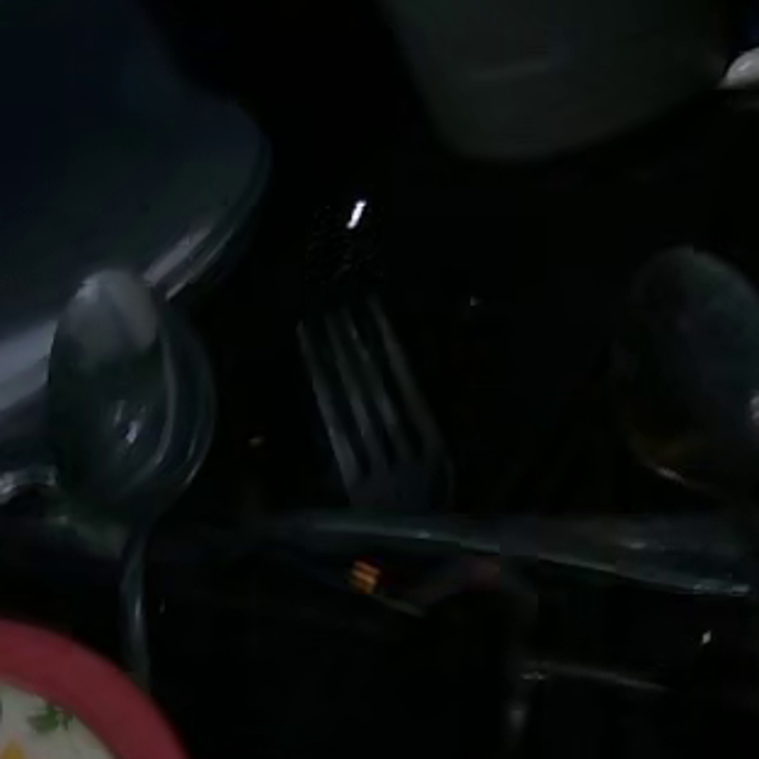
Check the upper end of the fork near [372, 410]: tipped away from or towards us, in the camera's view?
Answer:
away
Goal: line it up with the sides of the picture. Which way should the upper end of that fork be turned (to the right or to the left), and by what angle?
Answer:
turn it right by 20°
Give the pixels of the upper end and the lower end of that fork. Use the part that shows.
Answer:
[333, 304] and [410, 514]
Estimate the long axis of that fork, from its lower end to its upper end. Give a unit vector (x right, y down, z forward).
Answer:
[-0.22, -0.62, 0.75]
